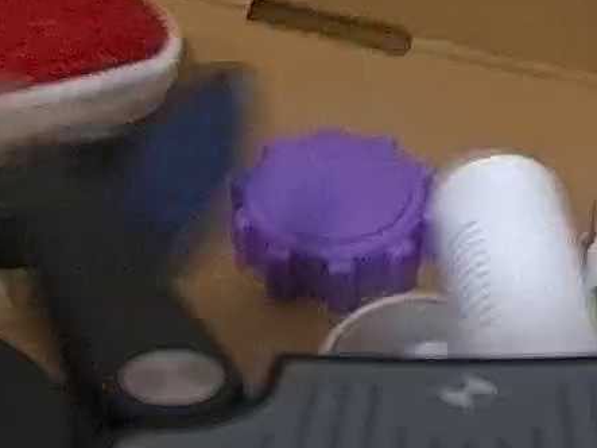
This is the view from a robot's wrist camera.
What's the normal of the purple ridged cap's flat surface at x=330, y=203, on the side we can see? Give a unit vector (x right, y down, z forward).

(-0.04, -0.68, -0.73)

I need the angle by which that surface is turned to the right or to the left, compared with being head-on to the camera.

Left by 2 deg.

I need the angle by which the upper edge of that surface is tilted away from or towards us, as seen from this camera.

Away by 44 deg.

